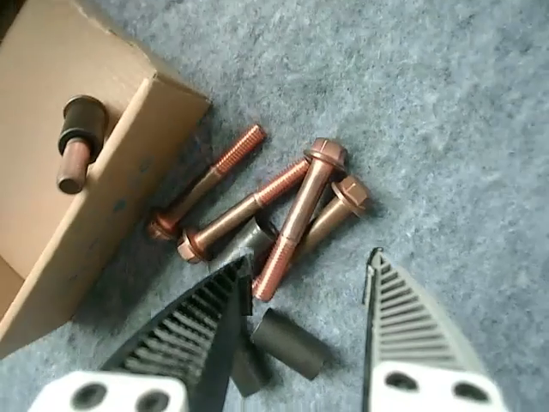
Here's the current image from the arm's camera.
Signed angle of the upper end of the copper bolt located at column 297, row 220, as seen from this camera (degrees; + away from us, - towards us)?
-9
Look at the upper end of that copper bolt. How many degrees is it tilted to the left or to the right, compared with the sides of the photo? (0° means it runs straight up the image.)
to the right by 24°
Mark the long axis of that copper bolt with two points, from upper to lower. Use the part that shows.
column 333, row 141 and column 261, row 299
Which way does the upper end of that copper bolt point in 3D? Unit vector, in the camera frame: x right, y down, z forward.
[0.40, -0.91, -0.14]
